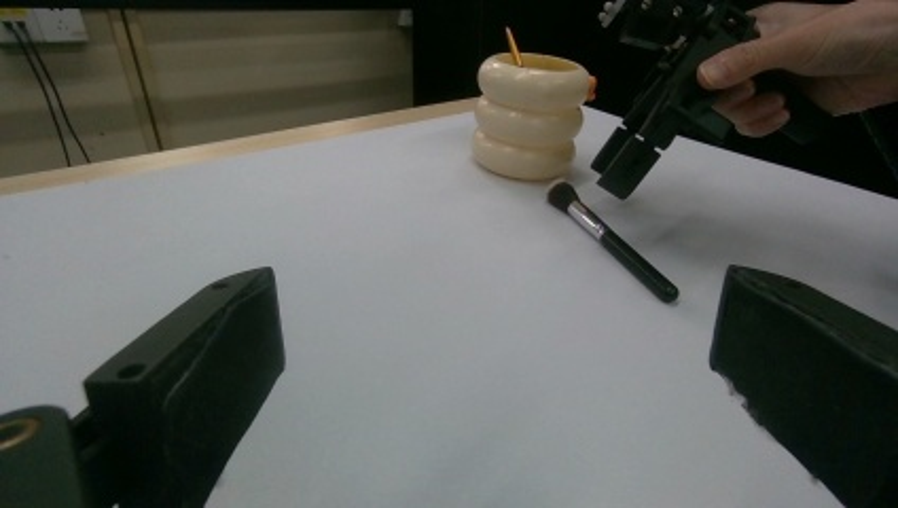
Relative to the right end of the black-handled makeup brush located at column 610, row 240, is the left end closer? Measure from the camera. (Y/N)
N
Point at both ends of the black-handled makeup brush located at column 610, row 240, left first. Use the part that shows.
column 550, row 186 and column 675, row 299
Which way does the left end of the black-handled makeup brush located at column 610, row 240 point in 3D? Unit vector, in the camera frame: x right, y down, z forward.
x=-0.32, y=-0.55, z=0.77
